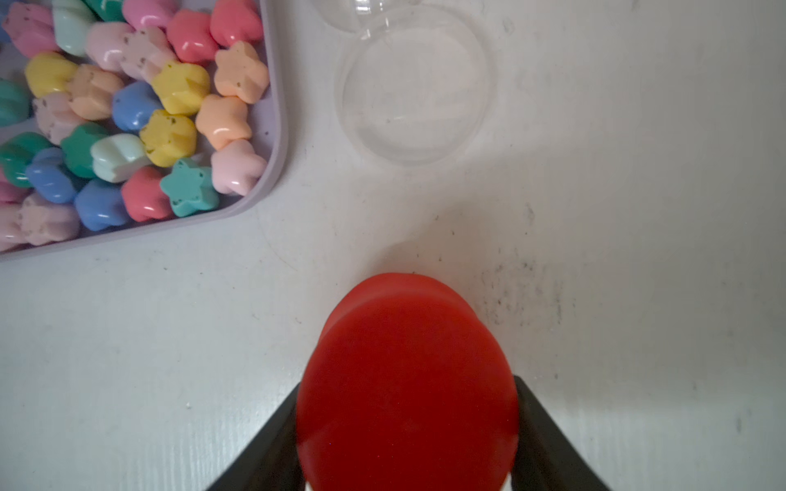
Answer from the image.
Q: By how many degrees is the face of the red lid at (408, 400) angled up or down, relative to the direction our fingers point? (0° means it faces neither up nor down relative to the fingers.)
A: up by 36 deg
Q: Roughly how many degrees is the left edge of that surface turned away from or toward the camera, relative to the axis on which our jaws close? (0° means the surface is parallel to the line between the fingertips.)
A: toward by 3 deg
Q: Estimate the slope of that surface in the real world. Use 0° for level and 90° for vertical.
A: 11 deg
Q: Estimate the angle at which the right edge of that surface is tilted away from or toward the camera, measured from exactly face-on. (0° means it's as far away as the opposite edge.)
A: away by 5 deg
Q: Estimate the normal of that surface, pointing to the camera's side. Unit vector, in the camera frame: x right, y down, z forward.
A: (0.03, -0.14, -0.99)
